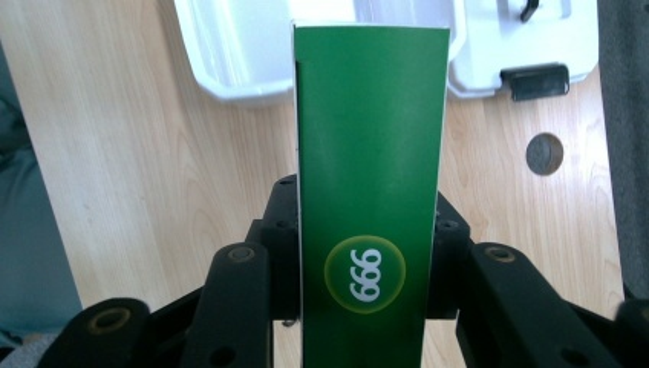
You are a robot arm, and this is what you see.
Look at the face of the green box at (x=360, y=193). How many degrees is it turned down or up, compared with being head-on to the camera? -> Down by 16°.
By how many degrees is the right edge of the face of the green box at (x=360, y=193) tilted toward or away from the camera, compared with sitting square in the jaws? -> 0°.
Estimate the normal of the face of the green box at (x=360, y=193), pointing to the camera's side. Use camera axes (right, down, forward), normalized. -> (0.01, 0.24, -0.97)
